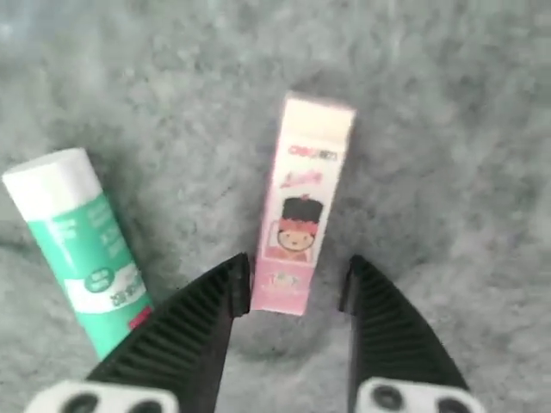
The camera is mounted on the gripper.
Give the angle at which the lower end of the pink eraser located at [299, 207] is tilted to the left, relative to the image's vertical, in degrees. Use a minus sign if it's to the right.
11

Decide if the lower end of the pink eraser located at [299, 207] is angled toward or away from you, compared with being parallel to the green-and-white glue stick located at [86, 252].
Away from me.

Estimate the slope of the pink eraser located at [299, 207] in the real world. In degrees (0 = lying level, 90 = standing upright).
9°.

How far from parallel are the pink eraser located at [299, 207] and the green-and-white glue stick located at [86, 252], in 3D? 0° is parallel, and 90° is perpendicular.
25°.

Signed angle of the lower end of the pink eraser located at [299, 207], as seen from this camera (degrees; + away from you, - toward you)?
35

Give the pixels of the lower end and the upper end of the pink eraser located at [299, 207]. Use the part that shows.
[278, 315] and [321, 99]

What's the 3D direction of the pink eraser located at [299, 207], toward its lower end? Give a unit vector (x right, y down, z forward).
[-0.13, 0.83, 0.53]

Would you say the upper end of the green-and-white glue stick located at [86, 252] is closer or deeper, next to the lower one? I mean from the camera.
Closer.

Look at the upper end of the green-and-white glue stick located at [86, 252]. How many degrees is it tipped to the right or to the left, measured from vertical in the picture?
To the left by 26°.

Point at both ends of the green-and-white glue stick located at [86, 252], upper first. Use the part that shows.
[40, 156] and [130, 343]

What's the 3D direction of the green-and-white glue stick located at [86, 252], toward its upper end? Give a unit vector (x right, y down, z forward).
[-0.25, -0.91, -0.34]

